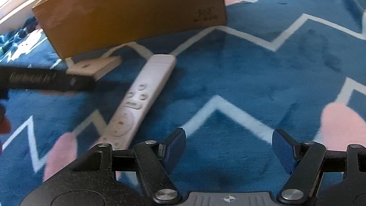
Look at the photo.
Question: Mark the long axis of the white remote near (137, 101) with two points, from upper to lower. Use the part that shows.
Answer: (169, 52) and (109, 152)

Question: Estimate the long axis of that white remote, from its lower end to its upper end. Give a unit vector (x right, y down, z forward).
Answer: x=0.41, y=-0.80, z=0.44

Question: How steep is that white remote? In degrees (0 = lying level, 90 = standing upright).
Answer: 4 degrees.

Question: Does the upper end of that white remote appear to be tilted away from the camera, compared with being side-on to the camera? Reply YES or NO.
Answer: YES

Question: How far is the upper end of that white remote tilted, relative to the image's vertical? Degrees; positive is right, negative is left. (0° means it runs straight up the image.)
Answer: 31

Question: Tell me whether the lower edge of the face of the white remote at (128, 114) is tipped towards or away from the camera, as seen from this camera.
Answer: Towards the camera.

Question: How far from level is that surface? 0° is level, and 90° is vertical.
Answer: 5 degrees.

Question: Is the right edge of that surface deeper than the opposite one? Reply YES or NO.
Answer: NO

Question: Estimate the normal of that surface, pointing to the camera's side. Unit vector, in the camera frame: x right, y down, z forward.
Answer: x=-0.26, y=-0.55, z=-0.79

